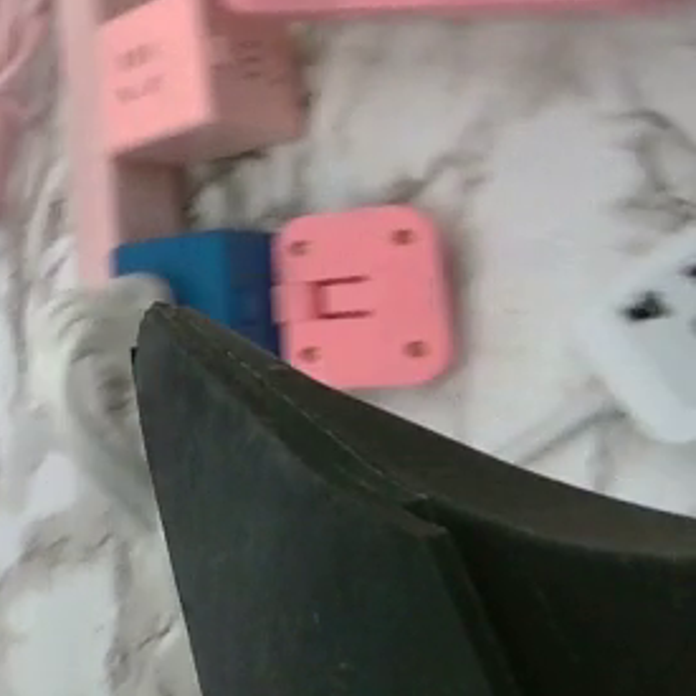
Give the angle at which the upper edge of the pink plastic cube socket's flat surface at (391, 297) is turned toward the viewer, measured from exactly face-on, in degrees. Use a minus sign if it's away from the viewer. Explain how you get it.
Normal (right, down, forward): [-0.23, -0.04, -0.97]
Result: -5
